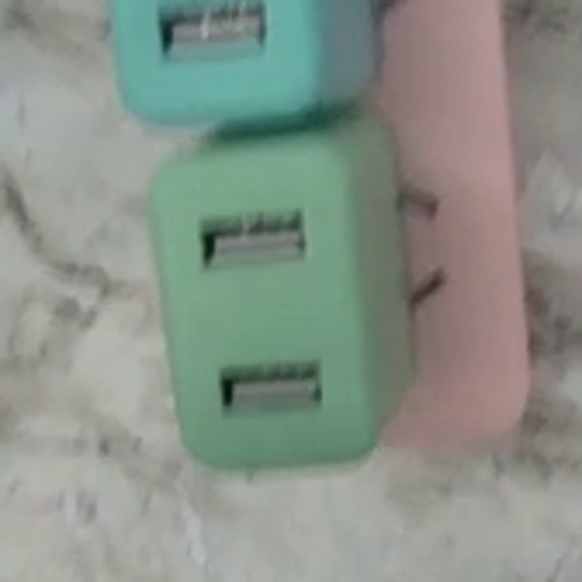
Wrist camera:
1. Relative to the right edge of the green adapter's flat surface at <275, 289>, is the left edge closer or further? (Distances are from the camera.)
further
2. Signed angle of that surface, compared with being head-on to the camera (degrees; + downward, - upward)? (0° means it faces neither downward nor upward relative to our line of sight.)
10
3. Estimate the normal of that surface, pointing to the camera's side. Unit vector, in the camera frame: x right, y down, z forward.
(-0.19, 0.18, -0.97)
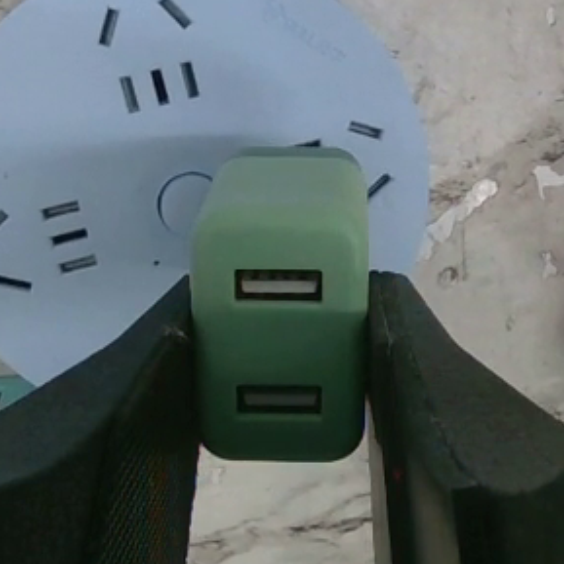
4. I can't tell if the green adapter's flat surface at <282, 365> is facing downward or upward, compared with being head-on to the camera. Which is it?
downward
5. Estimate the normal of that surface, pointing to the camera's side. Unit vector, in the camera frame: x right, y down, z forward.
(-0.02, 0.37, -0.93)
